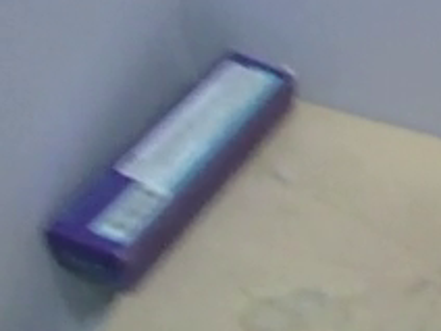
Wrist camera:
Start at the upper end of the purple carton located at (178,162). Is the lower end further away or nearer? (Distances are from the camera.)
Nearer.
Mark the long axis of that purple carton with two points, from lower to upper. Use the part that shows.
(75,273) and (273,60)
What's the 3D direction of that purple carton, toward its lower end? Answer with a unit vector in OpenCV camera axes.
(-0.53, 0.68, -0.52)
